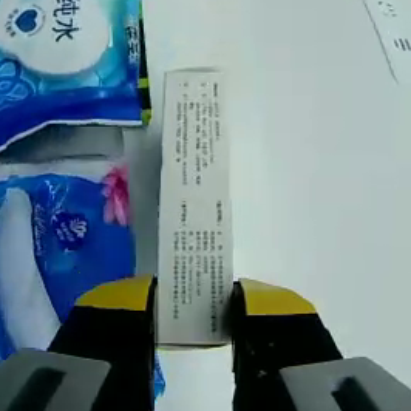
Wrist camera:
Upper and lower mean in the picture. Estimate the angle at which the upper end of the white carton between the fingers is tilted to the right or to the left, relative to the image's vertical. 0°
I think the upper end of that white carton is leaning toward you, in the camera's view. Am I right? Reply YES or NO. NO
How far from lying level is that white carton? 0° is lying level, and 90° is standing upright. 18°
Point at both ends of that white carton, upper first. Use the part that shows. x=193, y=69 and x=193, y=344
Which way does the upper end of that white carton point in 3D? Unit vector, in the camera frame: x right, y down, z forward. x=-0.02, y=-0.93, z=0.36
